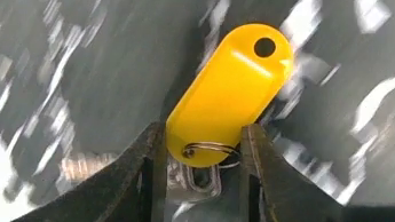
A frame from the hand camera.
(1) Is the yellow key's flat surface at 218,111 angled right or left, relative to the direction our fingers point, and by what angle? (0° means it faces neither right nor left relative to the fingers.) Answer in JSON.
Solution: {"direction": "left", "degrees": 5}
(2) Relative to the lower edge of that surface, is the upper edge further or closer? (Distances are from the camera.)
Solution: closer
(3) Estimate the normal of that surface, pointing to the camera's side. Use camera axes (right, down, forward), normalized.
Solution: x=-0.13, y=0.49, z=-0.86
